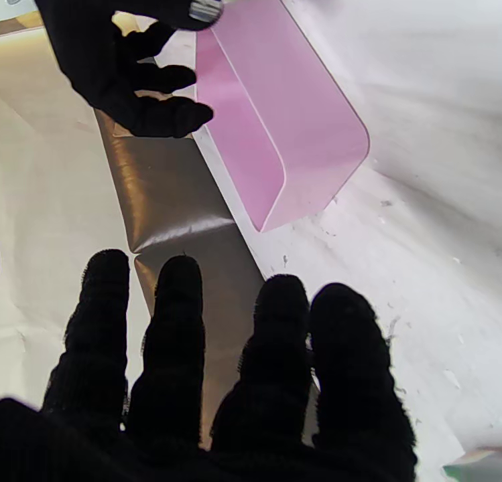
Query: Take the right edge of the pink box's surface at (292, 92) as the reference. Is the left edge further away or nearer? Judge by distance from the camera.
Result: nearer
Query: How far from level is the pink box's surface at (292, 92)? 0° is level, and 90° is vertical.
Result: 89°
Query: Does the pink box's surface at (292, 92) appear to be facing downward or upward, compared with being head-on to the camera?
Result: up
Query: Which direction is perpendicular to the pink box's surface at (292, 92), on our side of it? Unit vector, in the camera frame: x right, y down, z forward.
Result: x=0.19, y=-0.33, z=-0.92
